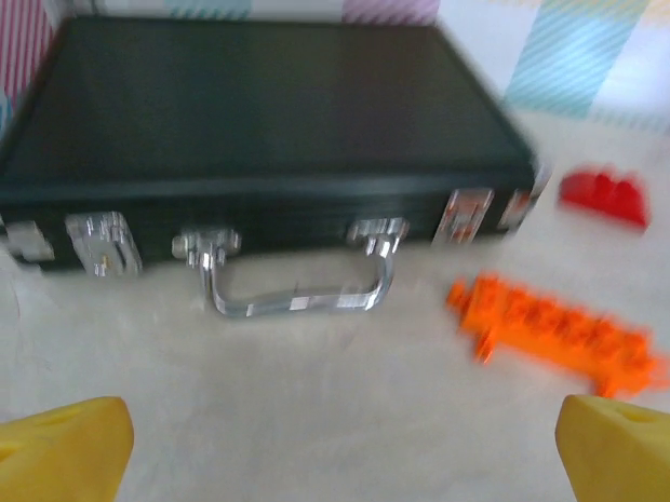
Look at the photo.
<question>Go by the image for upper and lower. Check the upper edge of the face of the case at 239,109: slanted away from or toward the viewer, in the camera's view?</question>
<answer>away</answer>
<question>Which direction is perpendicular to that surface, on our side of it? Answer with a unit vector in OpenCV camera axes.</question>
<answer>x=0.09, y=-0.65, z=-0.75</answer>
